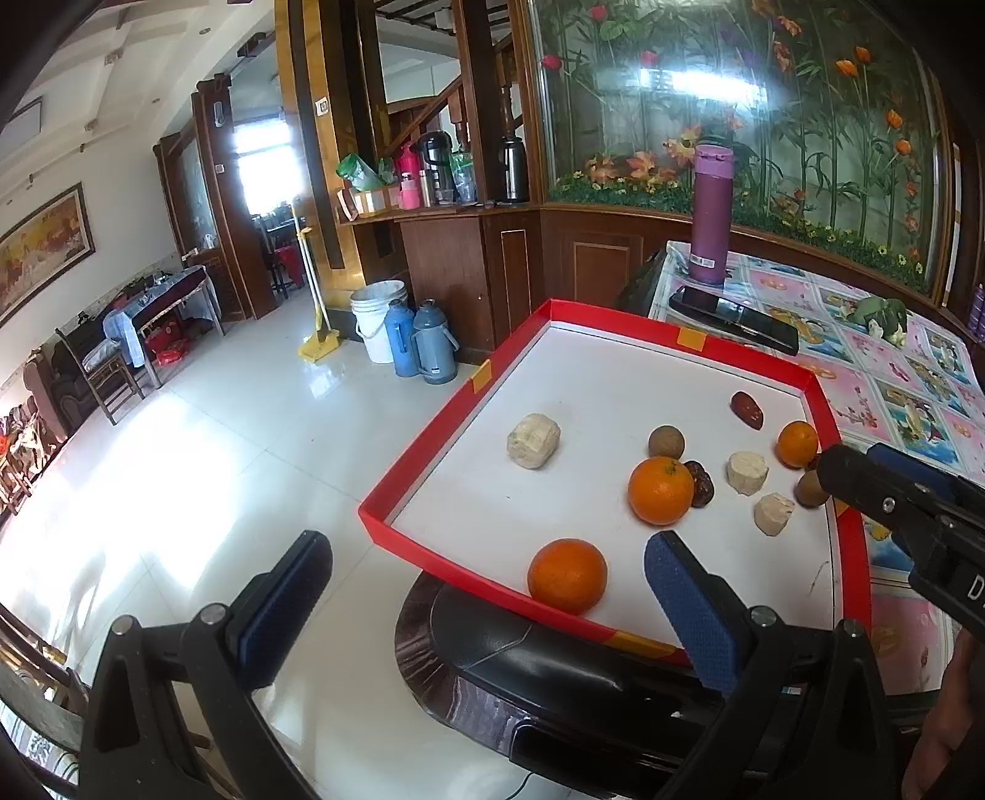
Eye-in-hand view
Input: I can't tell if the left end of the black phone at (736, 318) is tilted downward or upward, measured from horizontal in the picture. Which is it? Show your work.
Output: Ends: left (670, 295); right (799, 345)
Result: upward
